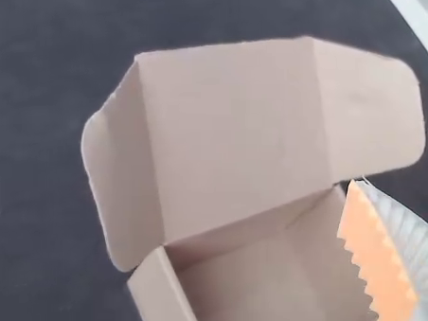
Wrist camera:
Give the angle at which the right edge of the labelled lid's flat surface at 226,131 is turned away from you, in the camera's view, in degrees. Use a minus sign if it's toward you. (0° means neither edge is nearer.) 36
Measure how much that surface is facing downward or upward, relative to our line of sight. upward by 3 deg
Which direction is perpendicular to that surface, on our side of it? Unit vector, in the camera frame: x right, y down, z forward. x=0.56, y=0.01, z=-0.83
